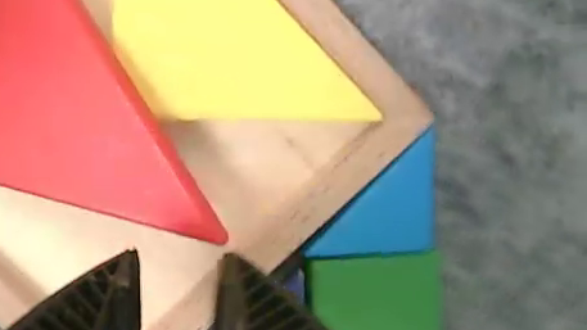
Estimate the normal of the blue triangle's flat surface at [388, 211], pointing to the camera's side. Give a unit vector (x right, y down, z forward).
(0.21, 0.14, -0.97)

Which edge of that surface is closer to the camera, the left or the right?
left

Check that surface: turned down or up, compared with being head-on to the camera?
down

